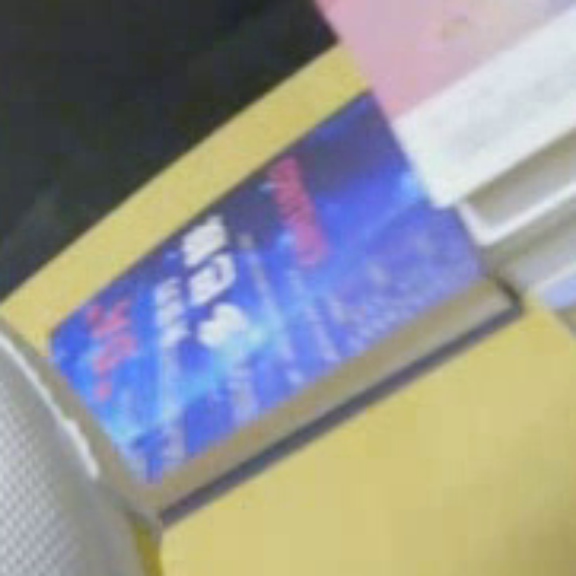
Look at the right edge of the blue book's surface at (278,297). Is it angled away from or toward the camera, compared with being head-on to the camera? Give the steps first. Normal (right, down, forward): (-0.63, -0.51, -0.59)
Result: Toward the camera.
